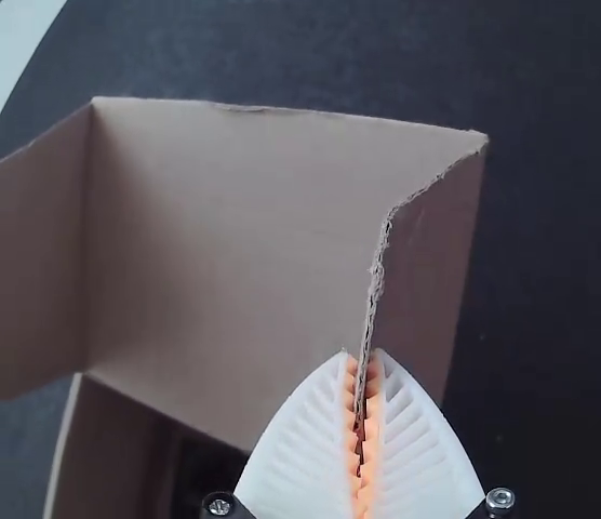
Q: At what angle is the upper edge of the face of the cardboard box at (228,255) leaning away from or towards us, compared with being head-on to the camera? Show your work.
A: Normal (right, down, forward): (-0.48, 0.01, -0.88)
Result: 0°
